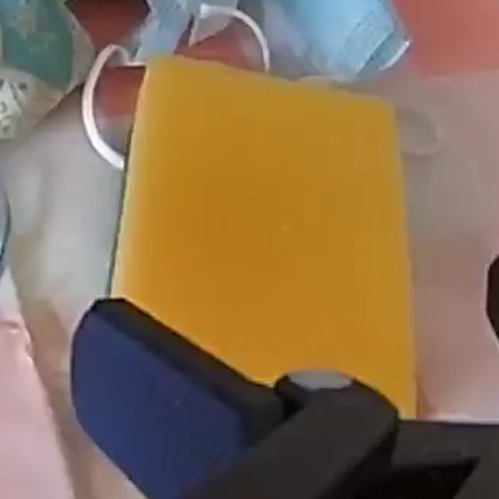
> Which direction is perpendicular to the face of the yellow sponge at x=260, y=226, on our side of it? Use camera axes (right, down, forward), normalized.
x=0.28, y=-0.58, z=-0.77
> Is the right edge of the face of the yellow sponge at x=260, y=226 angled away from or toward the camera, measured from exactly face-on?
away
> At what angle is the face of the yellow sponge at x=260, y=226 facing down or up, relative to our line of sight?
38 degrees up
